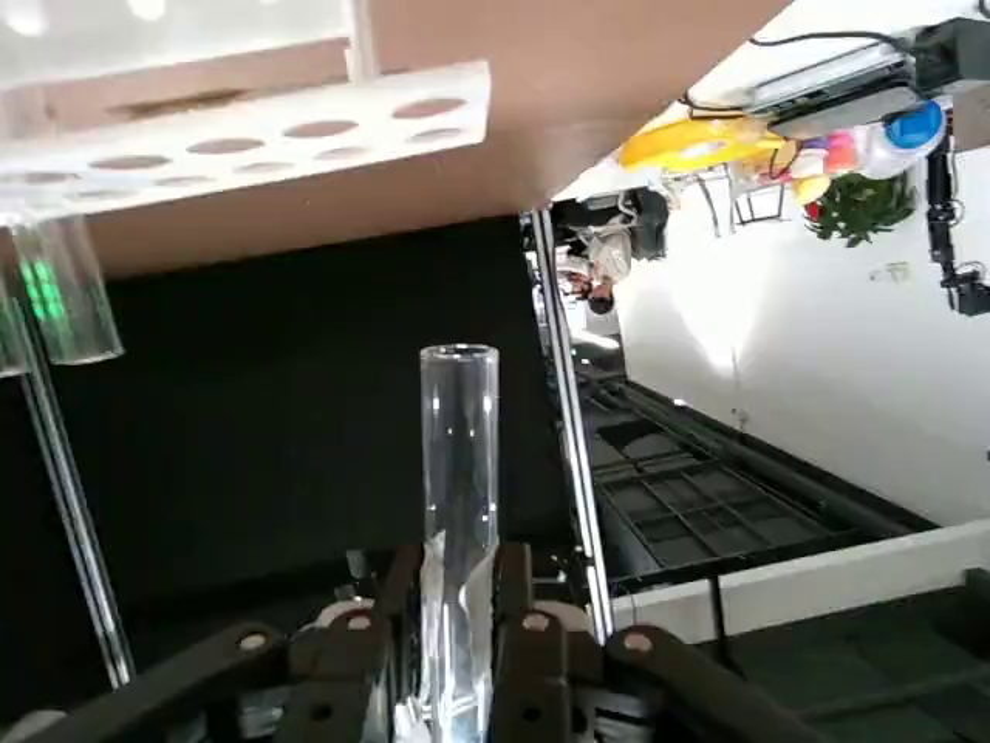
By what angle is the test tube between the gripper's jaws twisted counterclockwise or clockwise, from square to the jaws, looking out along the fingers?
CW by 1 degree.

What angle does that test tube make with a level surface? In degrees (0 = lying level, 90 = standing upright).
78 degrees.

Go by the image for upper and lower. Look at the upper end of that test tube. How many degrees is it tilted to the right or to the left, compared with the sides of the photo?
Right by 1 degree.

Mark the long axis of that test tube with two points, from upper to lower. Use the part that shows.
<464, 344> and <458, 742>

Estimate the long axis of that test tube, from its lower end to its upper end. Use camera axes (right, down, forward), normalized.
x=0.02, y=-1.00, z=-0.06

